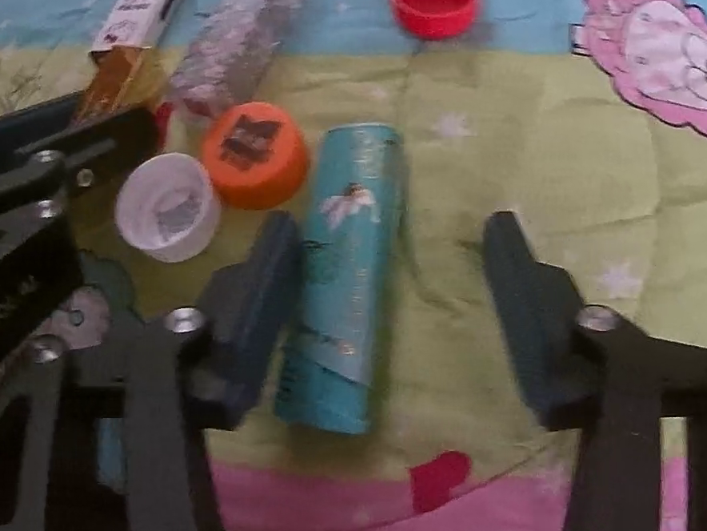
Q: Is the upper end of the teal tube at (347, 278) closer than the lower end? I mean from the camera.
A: nope
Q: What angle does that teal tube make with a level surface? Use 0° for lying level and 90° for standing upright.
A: 1°
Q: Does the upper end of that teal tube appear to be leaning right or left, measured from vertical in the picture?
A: right
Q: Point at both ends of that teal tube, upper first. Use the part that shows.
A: (373, 122) and (322, 432)
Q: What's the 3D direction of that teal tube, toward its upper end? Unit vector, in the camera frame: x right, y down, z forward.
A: [0.15, -0.94, 0.29]
